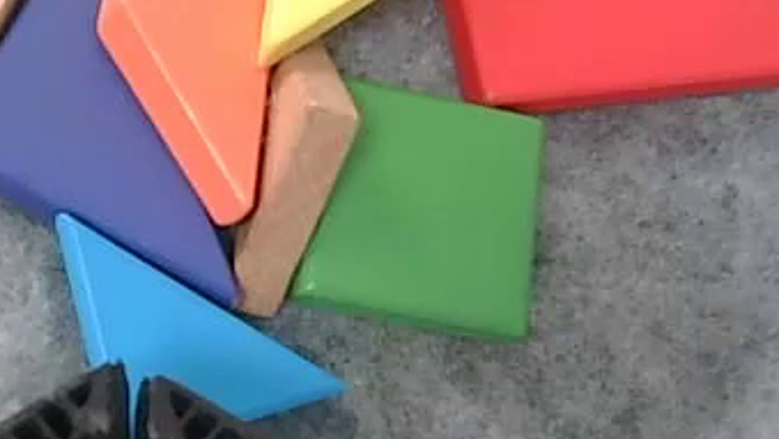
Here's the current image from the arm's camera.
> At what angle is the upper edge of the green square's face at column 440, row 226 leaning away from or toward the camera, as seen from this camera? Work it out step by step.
Normal (right, down, forward): (0.30, -0.23, -0.93)
Result: 14° away from the camera
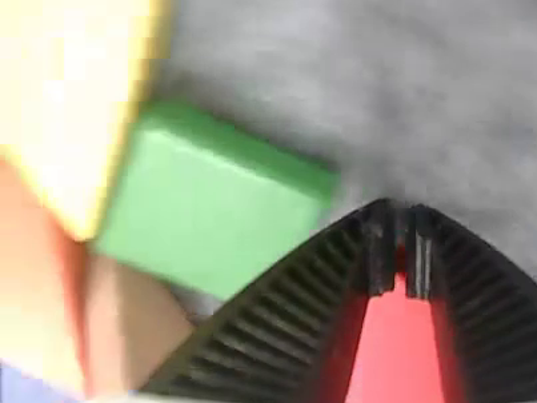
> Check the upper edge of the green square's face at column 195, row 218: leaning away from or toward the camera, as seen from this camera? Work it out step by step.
Normal (right, down, forward): (-0.24, 0.61, -0.75)
Result: toward the camera
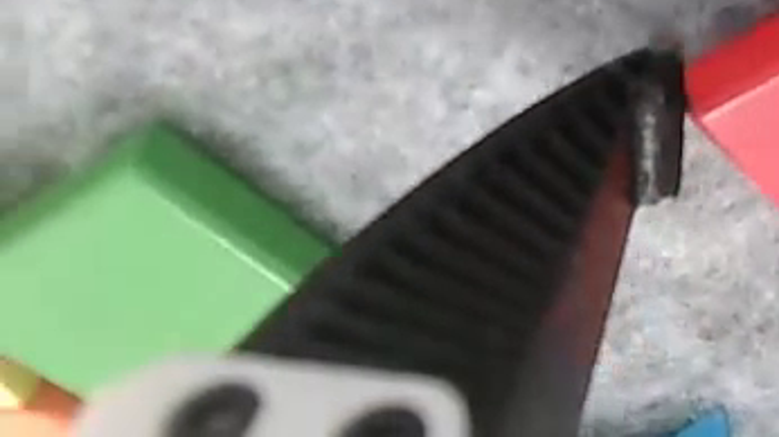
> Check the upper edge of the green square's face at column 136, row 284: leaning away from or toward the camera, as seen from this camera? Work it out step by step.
Normal (right, down, forward): (-0.16, 0.74, -0.66)
Result: toward the camera
